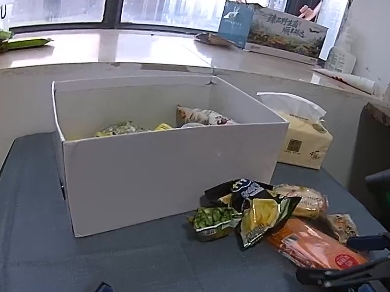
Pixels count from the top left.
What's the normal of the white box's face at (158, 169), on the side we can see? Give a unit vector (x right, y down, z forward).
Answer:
(0.46, 0.48, -0.75)
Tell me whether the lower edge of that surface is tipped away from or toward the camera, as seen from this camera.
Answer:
away from the camera
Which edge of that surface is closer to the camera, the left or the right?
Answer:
the left edge
